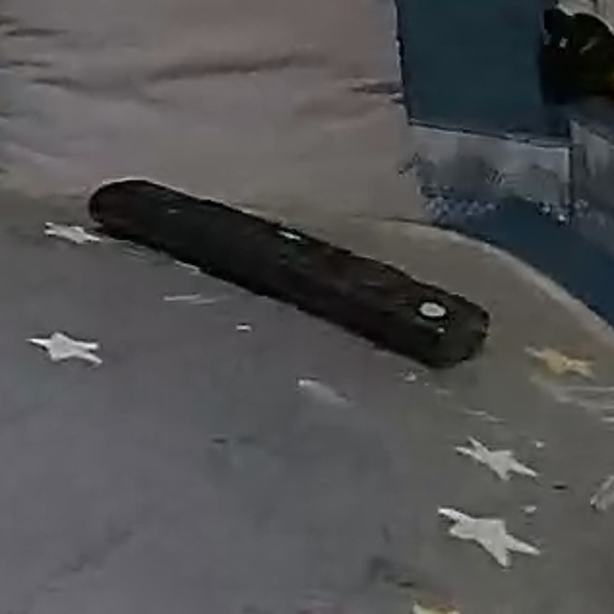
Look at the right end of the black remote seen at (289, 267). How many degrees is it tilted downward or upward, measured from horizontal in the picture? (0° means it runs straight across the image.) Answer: downward by 22 degrees
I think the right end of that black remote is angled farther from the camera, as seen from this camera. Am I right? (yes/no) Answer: no
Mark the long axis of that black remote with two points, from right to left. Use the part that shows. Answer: (482, 349) and (91, 193)
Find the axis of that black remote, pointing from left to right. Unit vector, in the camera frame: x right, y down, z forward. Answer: x=0.81, y=0.31, z=-0.50
